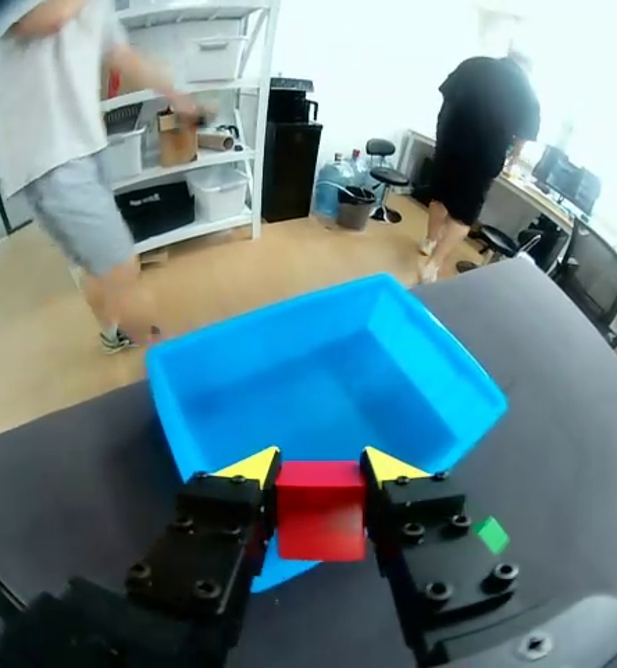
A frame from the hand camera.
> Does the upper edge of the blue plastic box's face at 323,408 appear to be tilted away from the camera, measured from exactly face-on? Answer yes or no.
yes
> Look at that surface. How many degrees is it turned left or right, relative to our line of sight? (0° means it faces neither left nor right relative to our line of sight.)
11 degrees right
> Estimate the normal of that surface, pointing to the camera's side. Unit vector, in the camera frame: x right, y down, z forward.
(0.13, -0.65, -0.75)
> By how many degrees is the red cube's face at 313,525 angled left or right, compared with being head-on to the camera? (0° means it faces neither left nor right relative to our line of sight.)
0 degrees
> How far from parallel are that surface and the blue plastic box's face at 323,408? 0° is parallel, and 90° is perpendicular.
15 degrees
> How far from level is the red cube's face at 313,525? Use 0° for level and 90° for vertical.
15 degrees
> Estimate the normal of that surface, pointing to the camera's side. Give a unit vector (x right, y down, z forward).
(-0.01, -0.46, -0.89)
